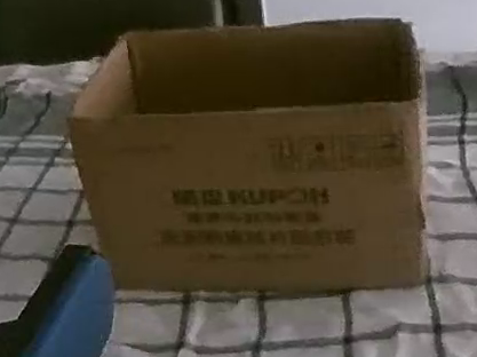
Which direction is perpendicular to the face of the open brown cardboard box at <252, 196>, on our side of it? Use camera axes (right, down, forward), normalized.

(-0.15, 0.56, -0.81)

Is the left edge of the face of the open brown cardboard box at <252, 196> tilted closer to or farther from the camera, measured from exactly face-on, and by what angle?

farther by 10°

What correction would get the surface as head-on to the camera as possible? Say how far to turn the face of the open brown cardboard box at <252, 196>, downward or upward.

turn it up by 36°

